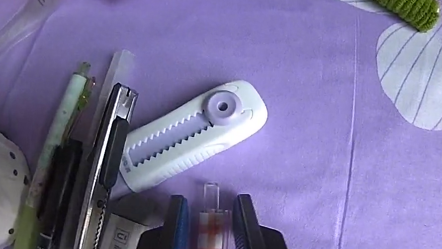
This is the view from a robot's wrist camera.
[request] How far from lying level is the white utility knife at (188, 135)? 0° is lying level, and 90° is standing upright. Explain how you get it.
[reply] Ends: right (260, 95); left (117, 175)
Axis, left to right (right, down, forward): x=0.88, y=-0.48, z=0.00
Up: x=-0.09, y=-0.35, z=-0.93
Result: 5°
